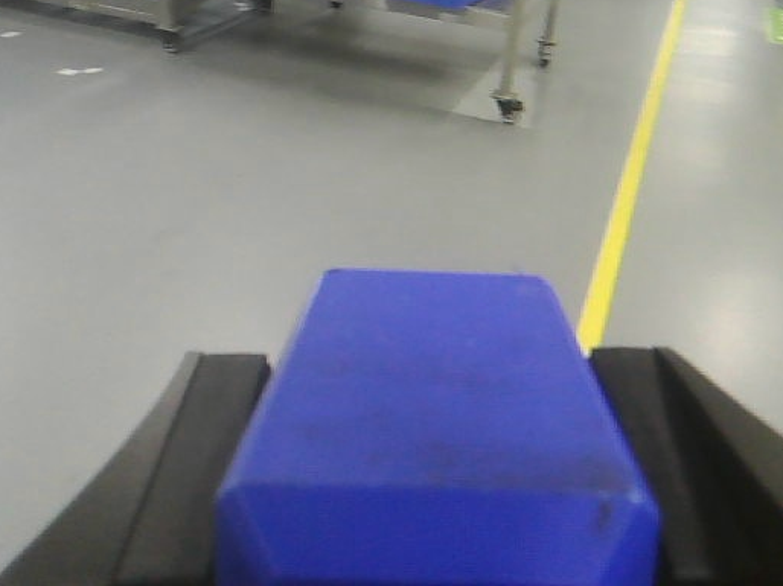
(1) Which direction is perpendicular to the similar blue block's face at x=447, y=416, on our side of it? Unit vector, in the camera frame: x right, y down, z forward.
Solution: x=0.00, y=-0.90, z=-0.44
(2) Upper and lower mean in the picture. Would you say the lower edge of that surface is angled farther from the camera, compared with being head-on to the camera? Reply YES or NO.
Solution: NO
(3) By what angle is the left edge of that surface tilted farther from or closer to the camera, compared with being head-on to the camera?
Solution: 3° closer to the camera
